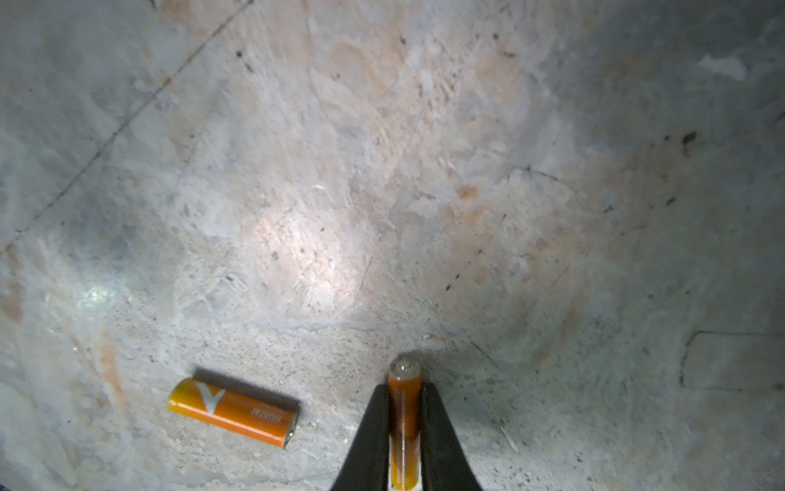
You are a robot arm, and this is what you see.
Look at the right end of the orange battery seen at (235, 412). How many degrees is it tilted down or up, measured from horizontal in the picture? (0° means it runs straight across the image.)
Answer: down by 20°
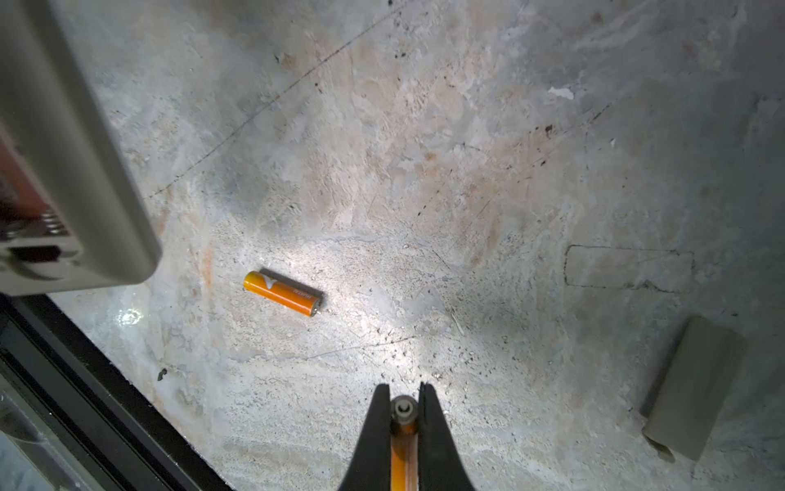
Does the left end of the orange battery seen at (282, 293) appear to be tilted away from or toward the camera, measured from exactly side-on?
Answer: away from the camera
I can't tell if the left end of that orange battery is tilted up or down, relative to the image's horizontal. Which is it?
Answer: up
